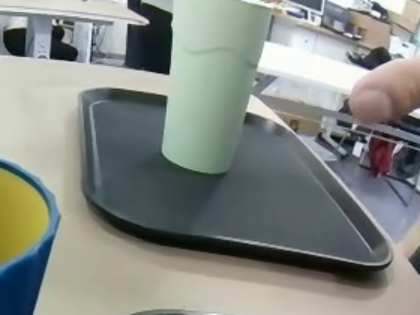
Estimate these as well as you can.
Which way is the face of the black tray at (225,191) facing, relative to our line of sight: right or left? right
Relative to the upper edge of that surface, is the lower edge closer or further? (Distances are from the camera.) closer
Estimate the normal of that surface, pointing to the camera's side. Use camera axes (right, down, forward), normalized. x=0.24, y=-0.92, z=-0.32
